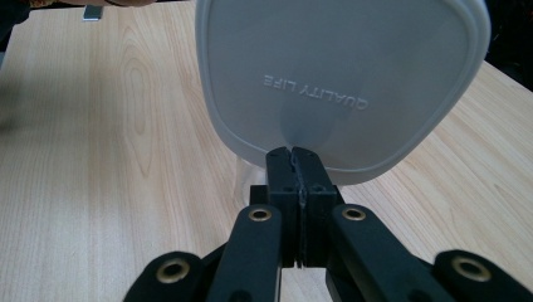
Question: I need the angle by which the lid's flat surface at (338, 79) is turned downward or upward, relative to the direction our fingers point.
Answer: downward by 21°

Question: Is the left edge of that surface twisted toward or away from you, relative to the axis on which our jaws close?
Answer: away from me

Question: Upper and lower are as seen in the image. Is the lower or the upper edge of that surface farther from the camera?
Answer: the lower edge

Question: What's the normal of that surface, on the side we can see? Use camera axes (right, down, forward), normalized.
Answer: x=-0.19, y=0.62, z=-0.76

